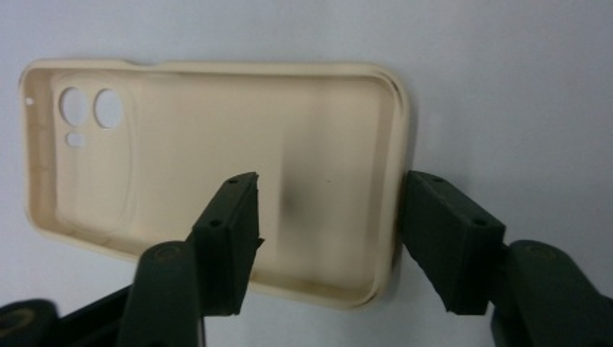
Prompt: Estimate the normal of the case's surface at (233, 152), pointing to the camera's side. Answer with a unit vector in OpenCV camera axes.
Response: (-0.29, 0.11, -0.95)

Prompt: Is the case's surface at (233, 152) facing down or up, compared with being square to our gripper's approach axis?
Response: up

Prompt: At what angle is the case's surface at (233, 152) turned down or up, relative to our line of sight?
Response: 4 deg down

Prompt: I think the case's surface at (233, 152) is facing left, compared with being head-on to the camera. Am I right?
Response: yes

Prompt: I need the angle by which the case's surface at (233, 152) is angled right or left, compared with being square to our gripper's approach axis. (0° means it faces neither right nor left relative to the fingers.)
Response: 17 deg left

